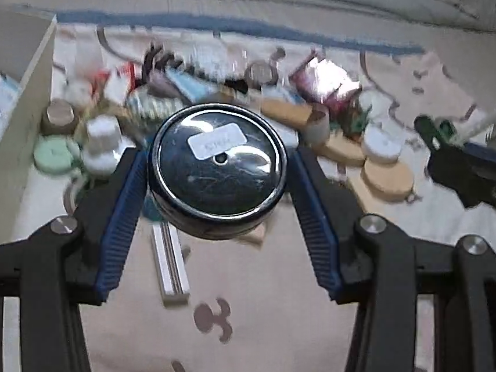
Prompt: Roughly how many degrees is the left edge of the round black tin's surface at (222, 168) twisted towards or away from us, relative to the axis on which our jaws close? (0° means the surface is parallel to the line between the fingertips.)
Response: towards us by 1 degree

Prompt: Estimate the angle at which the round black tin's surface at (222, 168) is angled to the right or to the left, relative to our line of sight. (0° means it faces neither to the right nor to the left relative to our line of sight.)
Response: to the right by 3 degrees

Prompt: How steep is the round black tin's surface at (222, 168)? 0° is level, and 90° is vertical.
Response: 16 degrees

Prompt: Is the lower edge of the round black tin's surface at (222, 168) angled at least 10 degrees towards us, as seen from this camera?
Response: yes

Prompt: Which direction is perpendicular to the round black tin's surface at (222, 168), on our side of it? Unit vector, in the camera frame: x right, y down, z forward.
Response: [0.11, -0.44, -0.89]

